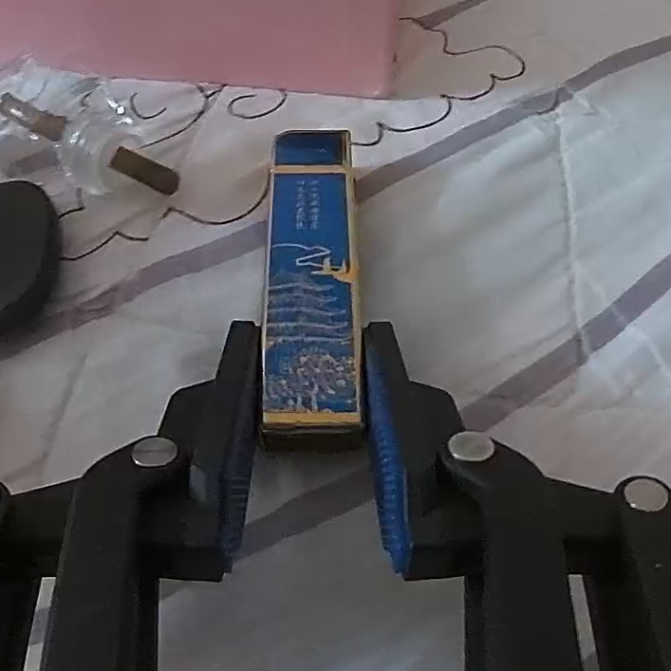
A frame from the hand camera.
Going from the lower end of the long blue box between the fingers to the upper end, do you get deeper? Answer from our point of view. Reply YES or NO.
YES
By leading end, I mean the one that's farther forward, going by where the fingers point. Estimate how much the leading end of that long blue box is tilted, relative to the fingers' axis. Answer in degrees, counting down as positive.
-30
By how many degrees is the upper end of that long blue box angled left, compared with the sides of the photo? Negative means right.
0
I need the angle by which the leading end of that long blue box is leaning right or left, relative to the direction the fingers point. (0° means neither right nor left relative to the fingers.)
Right by 1 deg
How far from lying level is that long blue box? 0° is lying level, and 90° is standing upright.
4 deg
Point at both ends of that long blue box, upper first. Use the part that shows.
(x=313, y=130) and (x=313, y=445)
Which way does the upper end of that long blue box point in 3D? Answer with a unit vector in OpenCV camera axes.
(-0.02, -0.85, 0.53)
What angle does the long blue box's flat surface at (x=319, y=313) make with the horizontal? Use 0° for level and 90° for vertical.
4 deg
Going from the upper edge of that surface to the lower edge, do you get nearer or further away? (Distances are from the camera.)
Nearer
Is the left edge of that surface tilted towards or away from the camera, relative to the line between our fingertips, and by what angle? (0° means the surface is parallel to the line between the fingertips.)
Away from the camera by 1 deg
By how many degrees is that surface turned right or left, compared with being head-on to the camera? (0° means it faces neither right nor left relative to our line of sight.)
Right by 1 deg
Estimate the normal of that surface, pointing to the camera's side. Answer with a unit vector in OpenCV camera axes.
(0.03, -0.52, -0.85)
